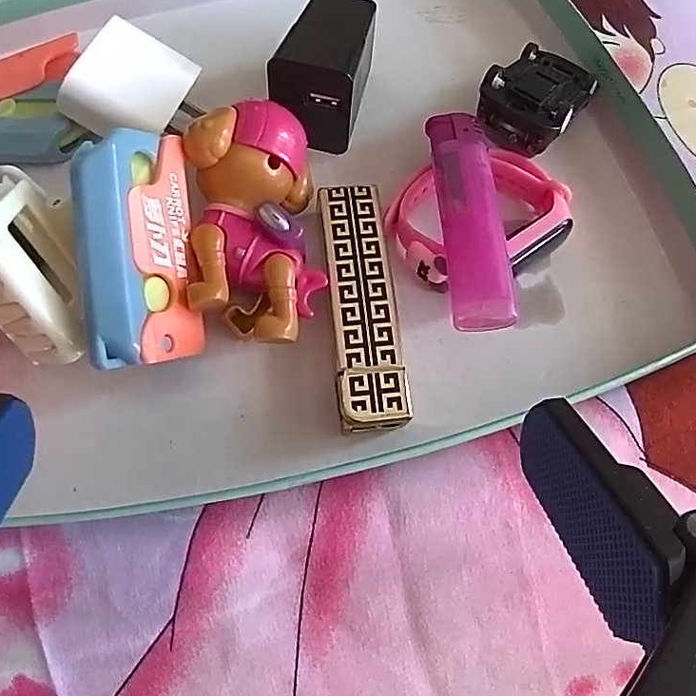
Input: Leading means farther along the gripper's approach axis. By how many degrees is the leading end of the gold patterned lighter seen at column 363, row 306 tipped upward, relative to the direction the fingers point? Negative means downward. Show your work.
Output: Ends: upper column 345, row 184; lower column 378, row 429
Axis, lower to upper (right, down, forward): (-0.11, -0.95, 0.28)
Fingers: (-0.12, -0.45, 0.89)
Result: 46
